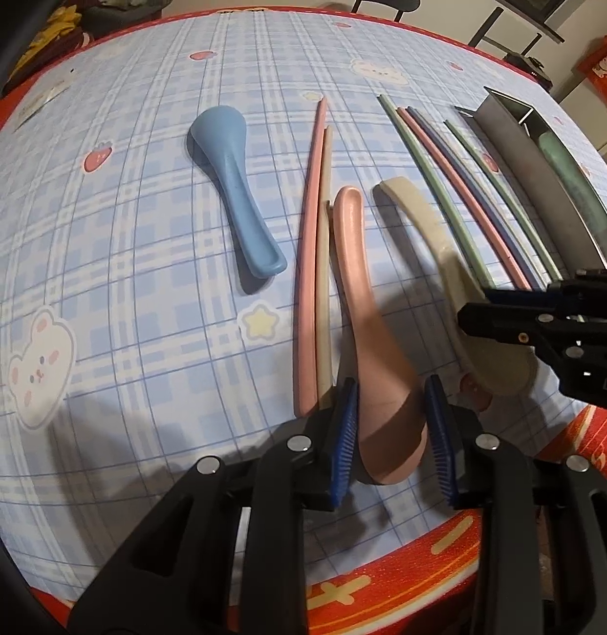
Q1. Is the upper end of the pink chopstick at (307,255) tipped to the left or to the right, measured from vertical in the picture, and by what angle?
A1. To the right by 3°.

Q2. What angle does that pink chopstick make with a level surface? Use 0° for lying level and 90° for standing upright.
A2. 1°.

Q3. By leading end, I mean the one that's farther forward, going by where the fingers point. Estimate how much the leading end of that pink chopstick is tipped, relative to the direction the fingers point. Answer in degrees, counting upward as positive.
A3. 56

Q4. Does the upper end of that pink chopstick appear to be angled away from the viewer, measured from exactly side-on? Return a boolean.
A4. True

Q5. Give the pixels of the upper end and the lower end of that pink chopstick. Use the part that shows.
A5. (324,96) and (307,416)

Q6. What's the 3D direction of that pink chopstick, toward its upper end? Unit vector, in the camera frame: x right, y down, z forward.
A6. x=0.01, y=-0.95, z=0.32

